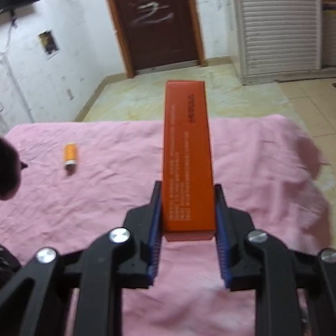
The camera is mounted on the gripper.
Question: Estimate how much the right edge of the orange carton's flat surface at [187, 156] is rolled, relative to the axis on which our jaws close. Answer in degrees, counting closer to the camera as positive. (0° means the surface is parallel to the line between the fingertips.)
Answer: 0

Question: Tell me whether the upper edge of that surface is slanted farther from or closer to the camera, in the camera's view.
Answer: Farther from the camera.

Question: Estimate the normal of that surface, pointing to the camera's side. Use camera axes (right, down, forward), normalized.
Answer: x=-0.06, y=-0.45, z=-0.89

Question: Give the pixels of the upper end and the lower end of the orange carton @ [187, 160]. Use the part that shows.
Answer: [185, 80] and [189, 240]

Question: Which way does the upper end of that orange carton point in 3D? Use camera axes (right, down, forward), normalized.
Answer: x=0.02, y=-0.89, z=0.45

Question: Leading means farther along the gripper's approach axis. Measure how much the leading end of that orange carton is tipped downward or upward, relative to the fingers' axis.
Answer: 40° upward.

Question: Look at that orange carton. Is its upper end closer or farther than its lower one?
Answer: Farther.

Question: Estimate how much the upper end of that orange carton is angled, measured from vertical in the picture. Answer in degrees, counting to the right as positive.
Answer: -1

